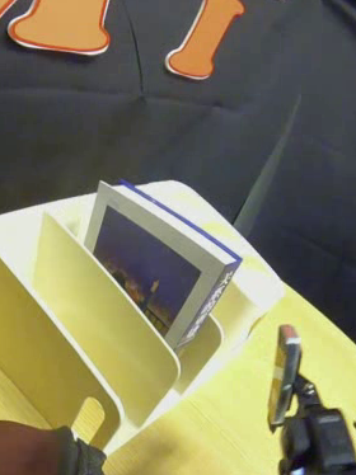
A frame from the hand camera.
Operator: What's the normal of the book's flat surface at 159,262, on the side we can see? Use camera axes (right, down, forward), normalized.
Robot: (-0.60, 0.17, -0.78)
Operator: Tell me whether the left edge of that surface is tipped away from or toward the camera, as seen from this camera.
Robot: away
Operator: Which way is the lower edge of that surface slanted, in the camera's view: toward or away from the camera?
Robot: away
